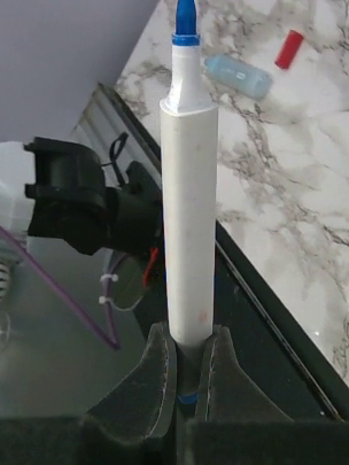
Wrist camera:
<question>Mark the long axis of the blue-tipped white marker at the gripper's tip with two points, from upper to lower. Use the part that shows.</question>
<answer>(187, 0) and (192, 365)</answer>
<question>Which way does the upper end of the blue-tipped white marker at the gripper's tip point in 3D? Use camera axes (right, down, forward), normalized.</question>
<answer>[-0.03, -0.88, -0.48]</answer>
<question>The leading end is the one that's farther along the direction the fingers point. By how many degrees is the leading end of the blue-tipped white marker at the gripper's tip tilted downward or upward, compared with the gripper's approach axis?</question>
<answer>up by 75 deg</answer>
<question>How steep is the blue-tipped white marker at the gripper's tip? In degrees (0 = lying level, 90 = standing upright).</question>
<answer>31 deg</answer>
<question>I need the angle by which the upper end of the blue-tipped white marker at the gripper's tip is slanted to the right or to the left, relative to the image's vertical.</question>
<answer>left by 1 deg</answer>
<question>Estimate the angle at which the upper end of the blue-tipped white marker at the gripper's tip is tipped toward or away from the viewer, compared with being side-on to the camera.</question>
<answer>toward by 28 deg</answer>
